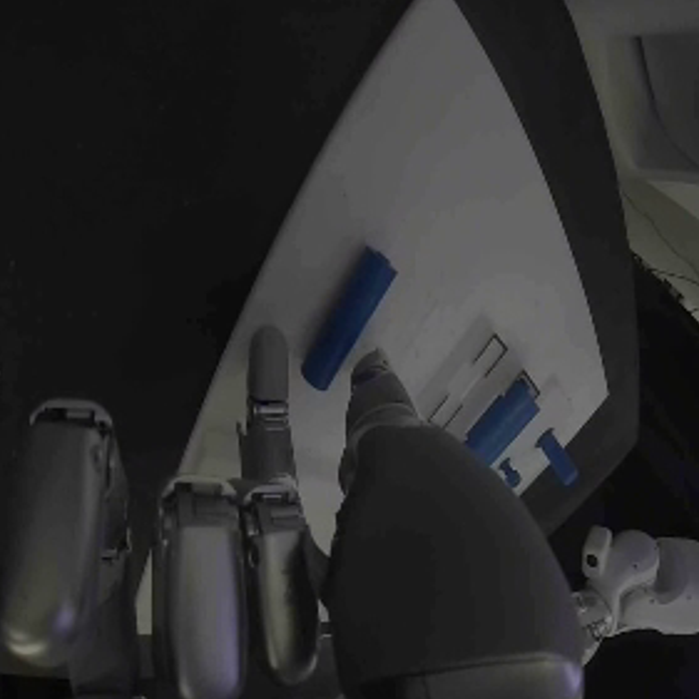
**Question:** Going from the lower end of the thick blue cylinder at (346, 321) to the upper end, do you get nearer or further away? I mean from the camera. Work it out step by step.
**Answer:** Ends: upper (383, 257); lower (310, 384)
Axis, lower to upper (right, down, forward): x=0.57, y=-0.76, z=-0.29
Result: nearer

